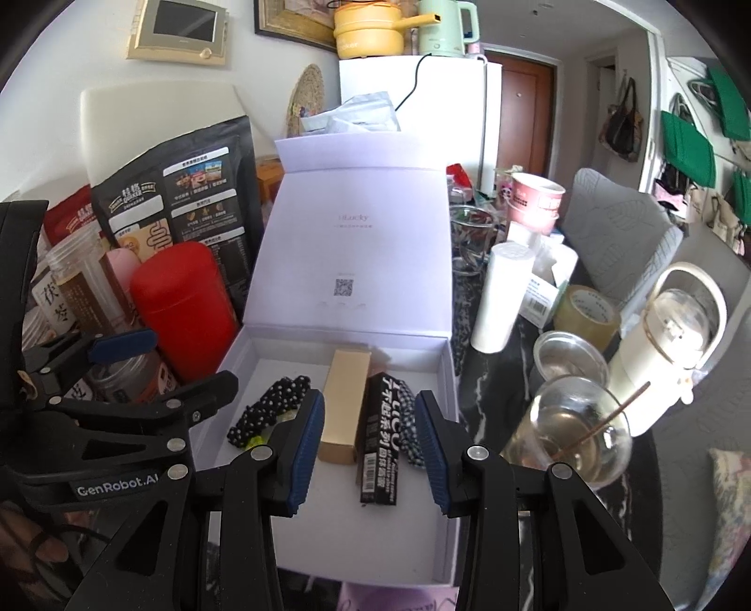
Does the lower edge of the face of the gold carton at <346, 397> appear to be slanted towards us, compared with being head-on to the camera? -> Yes.
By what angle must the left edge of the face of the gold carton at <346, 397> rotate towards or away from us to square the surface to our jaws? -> Turn it towards us by 1°.
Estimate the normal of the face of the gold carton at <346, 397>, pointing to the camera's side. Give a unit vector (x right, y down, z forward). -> (0.00, -0.78, -0.63)
